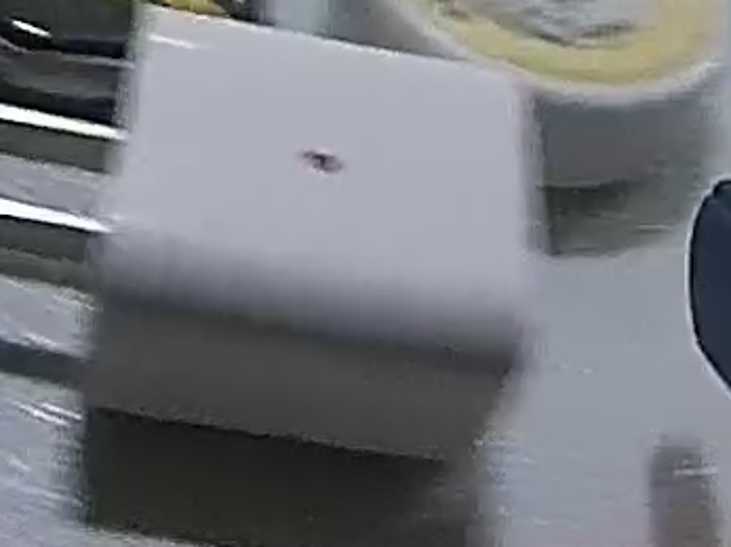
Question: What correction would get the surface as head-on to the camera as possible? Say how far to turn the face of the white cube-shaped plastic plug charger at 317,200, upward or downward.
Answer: turn it down by 39 degrees

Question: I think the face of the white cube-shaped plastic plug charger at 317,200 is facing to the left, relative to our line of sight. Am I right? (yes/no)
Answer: no

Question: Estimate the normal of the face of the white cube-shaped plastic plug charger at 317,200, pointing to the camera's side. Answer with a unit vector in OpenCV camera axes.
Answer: [0.24, -0.58, -0.78]

